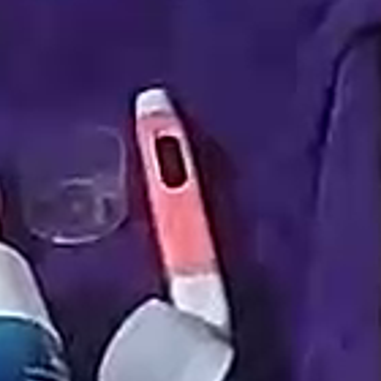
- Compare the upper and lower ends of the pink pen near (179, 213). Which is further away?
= the upper end
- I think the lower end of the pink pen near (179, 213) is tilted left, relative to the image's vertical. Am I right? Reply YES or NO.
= NO
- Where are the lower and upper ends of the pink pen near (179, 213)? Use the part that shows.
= (207, 337) and (151, 89)
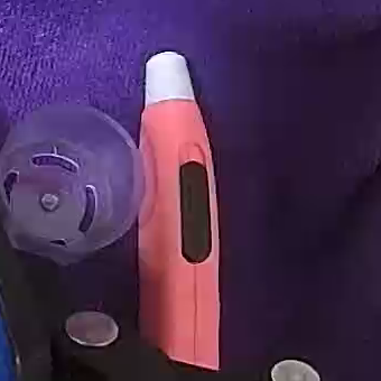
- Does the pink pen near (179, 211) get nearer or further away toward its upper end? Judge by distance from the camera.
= further away
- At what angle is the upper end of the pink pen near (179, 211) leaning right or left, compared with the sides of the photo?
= left by 2°
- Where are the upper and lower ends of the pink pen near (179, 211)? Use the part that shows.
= (168, 51) and (177, 371)
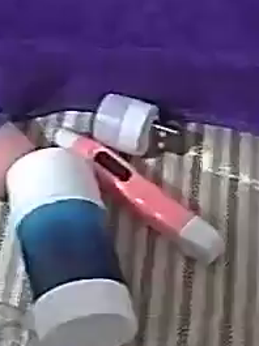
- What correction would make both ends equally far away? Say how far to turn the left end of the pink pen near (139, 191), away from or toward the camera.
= turn it toward the camera by 28°
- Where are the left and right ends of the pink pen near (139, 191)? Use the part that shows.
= (61, 125) and (218, 257)
